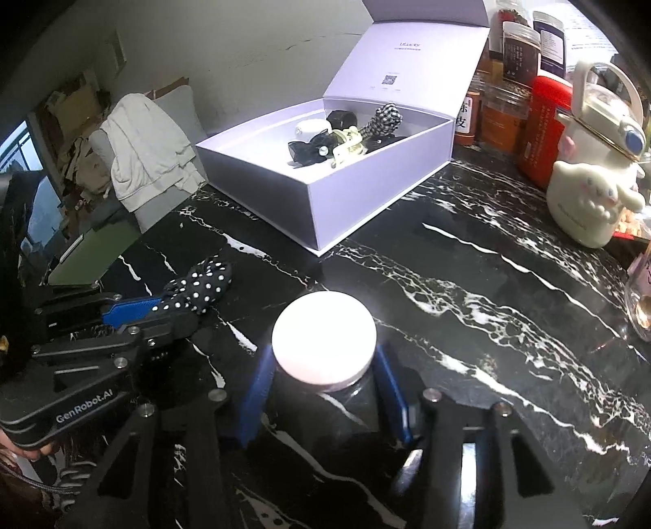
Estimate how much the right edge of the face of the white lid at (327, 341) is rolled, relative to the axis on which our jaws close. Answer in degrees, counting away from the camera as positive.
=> -6
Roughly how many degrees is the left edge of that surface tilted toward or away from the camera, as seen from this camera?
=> 6 degrees away from the camera
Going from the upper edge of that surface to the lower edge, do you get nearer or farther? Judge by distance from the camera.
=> nearer
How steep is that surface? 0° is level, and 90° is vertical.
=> 1 degree
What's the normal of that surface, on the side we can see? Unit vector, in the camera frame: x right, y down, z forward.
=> [-0.10, -0.66, -0.74]
